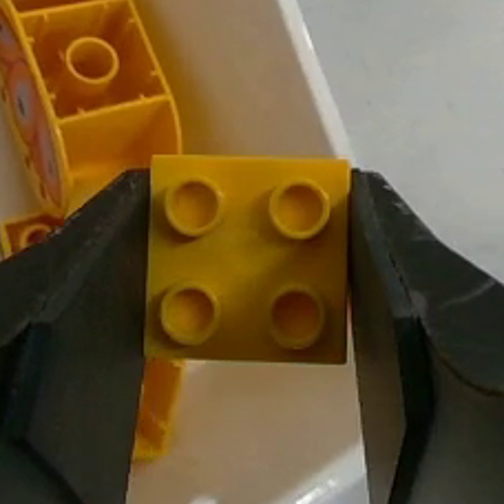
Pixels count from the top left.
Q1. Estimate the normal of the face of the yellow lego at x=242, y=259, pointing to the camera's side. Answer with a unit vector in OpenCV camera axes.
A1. [-0.04, 0.03, -1.00]

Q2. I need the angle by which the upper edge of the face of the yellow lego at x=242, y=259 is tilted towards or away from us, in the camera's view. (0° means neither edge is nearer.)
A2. 2 degrees towards.

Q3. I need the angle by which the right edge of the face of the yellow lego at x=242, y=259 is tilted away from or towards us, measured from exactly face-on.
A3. 3 degrees towards.

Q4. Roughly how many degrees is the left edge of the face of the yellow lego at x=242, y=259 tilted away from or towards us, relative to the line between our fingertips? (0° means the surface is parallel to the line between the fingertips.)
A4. 1 degree towards.

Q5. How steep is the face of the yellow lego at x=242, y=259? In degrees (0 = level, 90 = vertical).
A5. 28 degrees.

